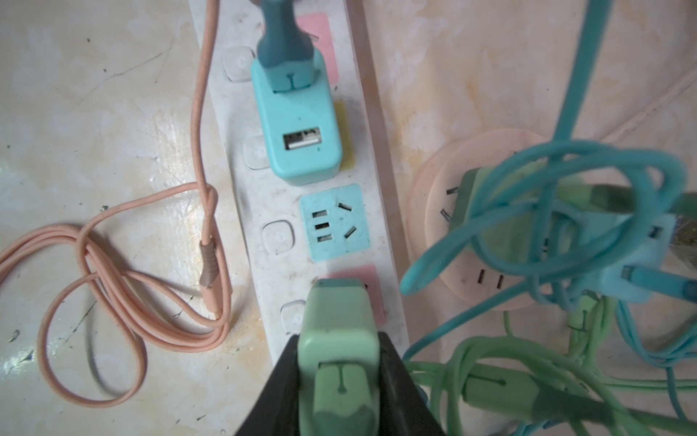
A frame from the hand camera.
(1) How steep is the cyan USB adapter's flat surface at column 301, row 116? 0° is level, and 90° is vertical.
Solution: 2 degrees
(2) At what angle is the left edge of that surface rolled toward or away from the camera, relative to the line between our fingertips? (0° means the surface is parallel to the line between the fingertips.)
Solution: toward by 3 degrees
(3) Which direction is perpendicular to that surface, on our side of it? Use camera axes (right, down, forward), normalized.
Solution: [0.10, 0.12, -0.99]
